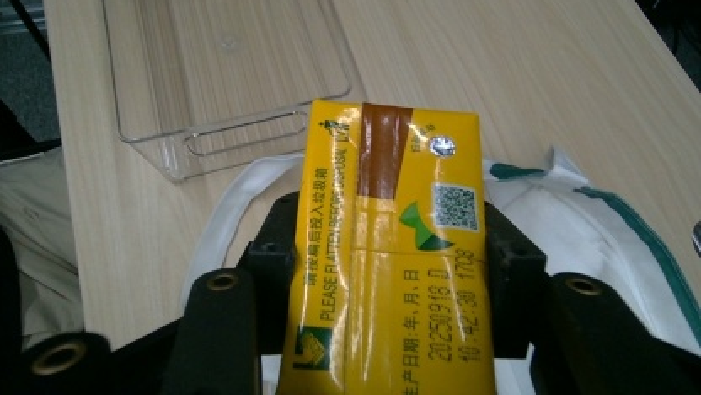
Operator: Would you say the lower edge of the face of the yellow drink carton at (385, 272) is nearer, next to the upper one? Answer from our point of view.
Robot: Yes
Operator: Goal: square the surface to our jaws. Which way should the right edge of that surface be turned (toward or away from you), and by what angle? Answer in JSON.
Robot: {"turn": "none", "degrees": 0}
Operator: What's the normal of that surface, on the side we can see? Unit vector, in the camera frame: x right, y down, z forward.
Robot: x=0.02, y=-0.36, z=-0.93
